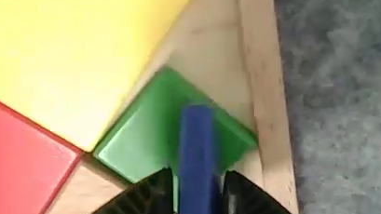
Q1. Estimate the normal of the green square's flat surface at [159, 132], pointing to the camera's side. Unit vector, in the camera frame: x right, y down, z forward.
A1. (-0.01, 0.35, -0.94)

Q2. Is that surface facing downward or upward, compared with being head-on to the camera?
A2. down

